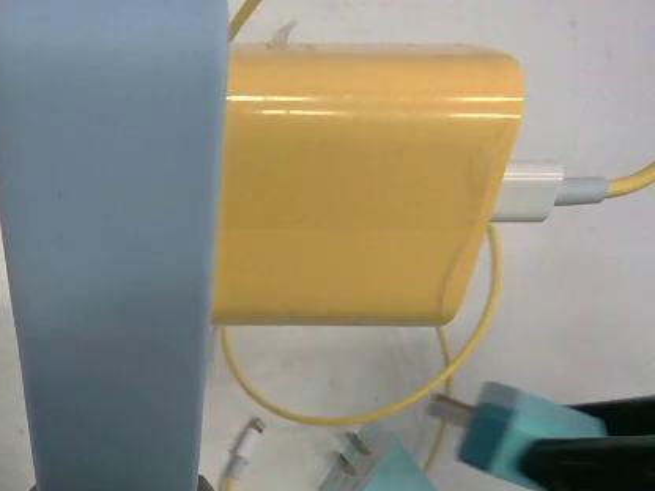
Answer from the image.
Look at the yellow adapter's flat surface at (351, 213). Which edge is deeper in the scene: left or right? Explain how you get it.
Normal (right, down, forward): (0.23, 0.34, -0.91)
Result: right
